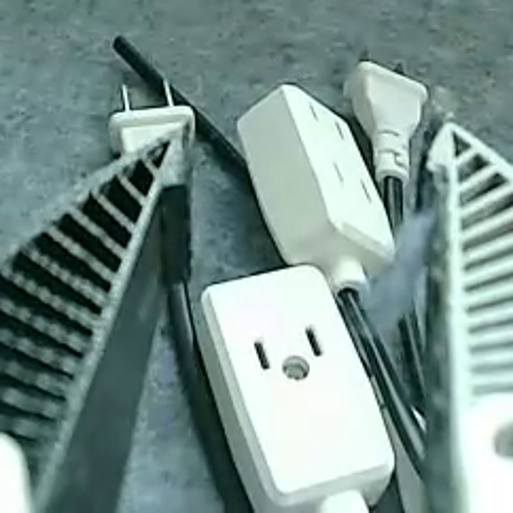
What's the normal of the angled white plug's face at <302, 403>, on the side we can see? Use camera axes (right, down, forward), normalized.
(0.12, -0.60, -0.79)
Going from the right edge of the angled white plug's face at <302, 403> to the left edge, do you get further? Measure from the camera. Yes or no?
No
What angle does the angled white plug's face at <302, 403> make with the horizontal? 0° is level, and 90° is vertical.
1 degree
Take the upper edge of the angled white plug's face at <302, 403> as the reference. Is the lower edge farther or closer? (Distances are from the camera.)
Closer
